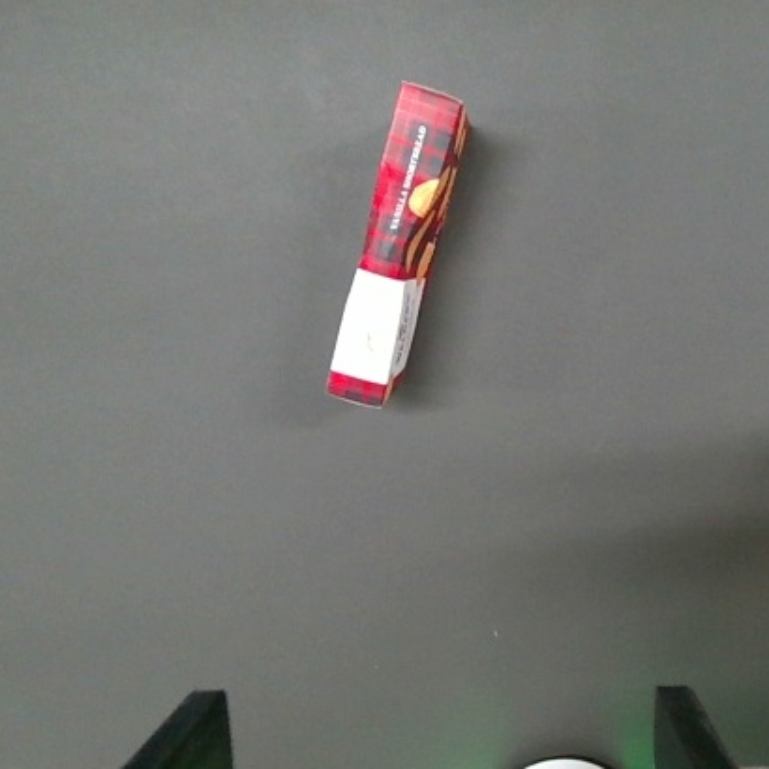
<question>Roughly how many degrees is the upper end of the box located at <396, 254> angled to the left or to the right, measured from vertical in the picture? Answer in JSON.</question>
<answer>{"direction": "right", "degrees": 13}</answer>
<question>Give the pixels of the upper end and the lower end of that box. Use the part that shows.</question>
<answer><434, 92> and <360, 403></answer>
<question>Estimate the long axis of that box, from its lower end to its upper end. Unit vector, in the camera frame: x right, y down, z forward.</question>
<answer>[0.23, -0.95, -0.21]</answer>
